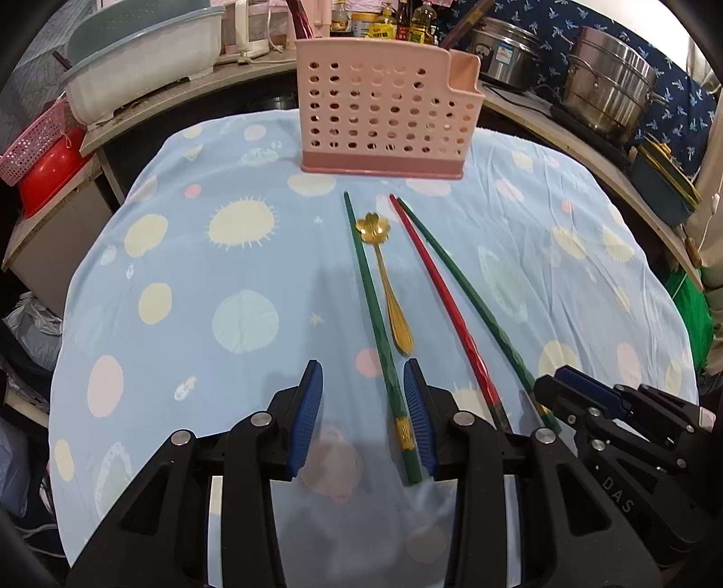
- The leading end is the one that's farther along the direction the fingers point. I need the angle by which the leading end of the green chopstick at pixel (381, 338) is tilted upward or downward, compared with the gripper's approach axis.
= up by 41°
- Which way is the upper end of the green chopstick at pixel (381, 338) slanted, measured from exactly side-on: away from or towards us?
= away
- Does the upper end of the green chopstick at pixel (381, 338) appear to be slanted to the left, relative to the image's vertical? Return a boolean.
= true
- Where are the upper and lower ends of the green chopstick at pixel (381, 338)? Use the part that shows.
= (344, 191) and (416, 483)
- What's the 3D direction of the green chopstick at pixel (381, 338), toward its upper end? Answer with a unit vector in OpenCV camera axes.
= x=-0.19, y=-0.82, z=0.55
